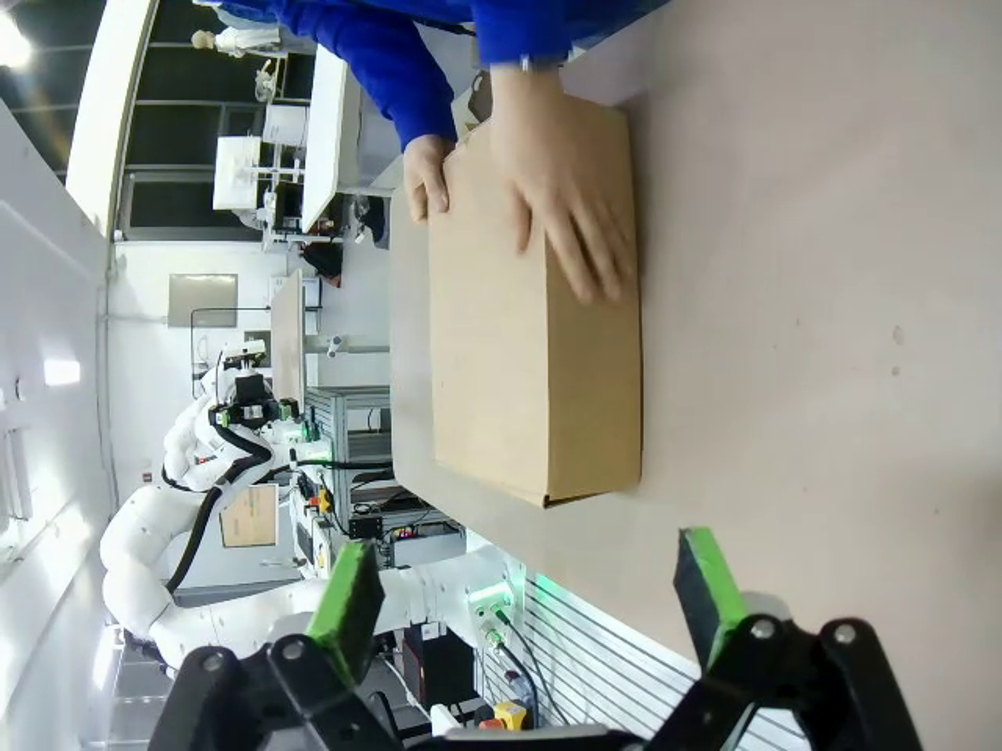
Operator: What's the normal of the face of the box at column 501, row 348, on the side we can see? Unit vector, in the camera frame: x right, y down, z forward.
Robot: x=-0.87, y=0.01, z=-0.49
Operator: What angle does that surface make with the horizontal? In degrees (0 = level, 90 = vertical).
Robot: 2°
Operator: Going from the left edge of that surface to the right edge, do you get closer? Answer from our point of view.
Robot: Yes
